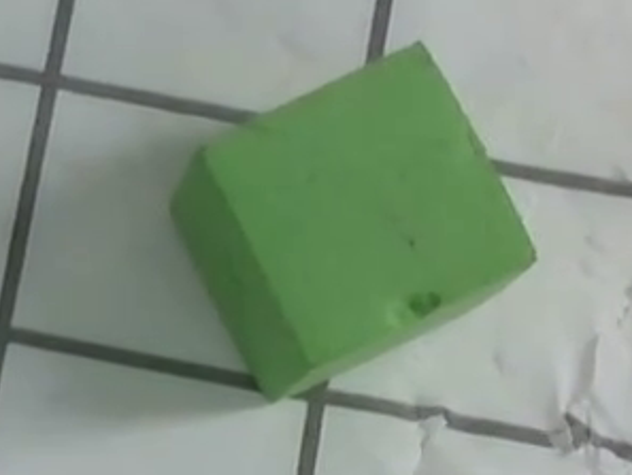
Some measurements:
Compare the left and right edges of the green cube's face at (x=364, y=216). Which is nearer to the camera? the left edge
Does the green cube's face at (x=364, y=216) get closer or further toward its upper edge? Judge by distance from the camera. further
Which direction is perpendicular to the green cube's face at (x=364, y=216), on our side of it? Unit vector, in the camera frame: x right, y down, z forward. [0.19, -0.22, -0.96]
